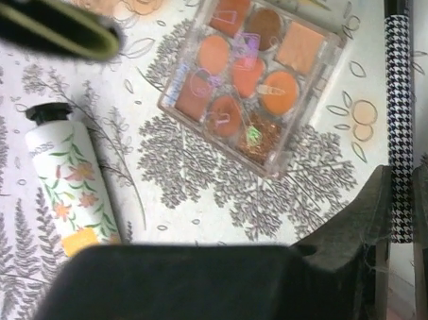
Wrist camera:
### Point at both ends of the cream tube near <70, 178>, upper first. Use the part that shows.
<45, 104> and <94, 250>

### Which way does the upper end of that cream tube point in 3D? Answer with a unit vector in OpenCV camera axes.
(-0.32, -0.94, 0.13)

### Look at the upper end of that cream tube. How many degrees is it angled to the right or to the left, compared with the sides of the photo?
19 degrees left.

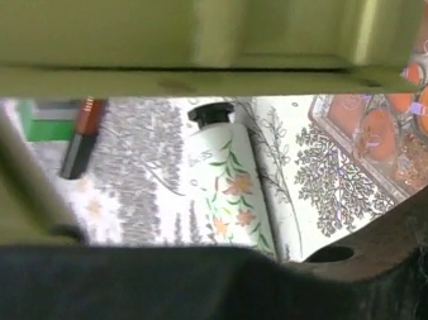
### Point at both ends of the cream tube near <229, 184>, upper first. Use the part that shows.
<206, 104> and <254, 264>

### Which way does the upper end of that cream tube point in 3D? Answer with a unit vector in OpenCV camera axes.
(-0.27, -0.94, 0.21)

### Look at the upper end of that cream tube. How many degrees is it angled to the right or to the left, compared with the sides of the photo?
17 degrees left.

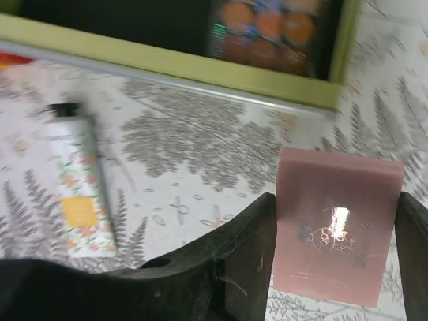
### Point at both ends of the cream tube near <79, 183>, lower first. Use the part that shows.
<94, 261> and <64, 103>

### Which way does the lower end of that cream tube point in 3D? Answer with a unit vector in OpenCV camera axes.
(0.08, 0.97, 0.22)

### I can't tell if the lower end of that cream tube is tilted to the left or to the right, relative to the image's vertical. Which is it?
Right.

